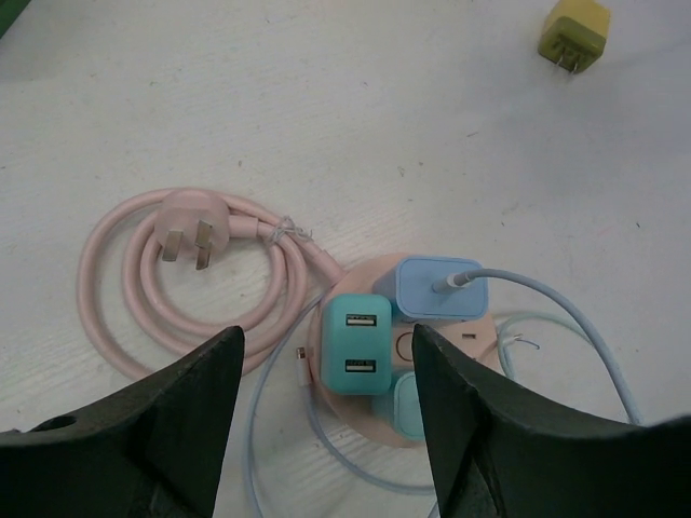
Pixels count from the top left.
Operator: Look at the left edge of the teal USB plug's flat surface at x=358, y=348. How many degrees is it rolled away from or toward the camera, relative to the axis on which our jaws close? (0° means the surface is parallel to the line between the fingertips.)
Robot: 7 degrees toward
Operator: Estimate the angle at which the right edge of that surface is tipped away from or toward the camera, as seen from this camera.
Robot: 8 degrees away
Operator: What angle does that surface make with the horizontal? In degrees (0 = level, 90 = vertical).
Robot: 6 degrees
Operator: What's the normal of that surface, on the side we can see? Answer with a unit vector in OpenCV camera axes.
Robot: [0.12, -0.21, -0.97]
